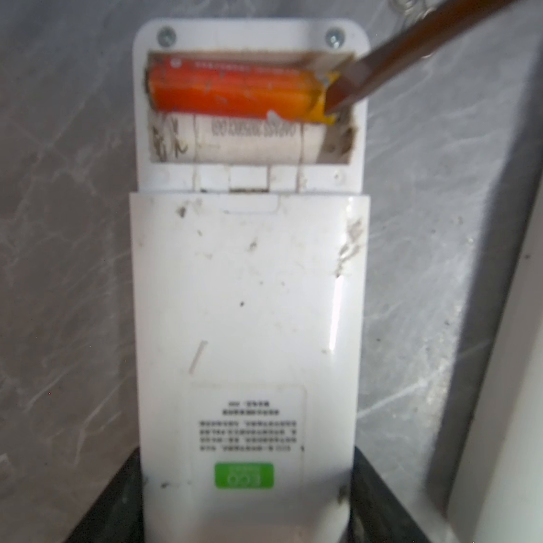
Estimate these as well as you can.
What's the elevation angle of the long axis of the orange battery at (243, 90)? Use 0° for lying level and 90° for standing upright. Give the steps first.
Ends: right (338, 98); left (146, 82)
Axis, left to right (right, down, forward): x=0.99, y=0.09, z=0.05
Up: x=-0.07, y=0.14, z=-0.99
Result: 6 deg
